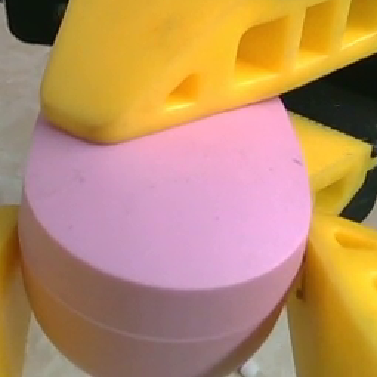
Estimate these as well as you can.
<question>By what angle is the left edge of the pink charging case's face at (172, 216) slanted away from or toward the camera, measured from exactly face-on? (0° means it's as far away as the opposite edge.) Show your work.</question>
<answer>Normal (right, down, forward): x=0.11, y=-0.69, z=-0.72
Result: 7° toward</answer>
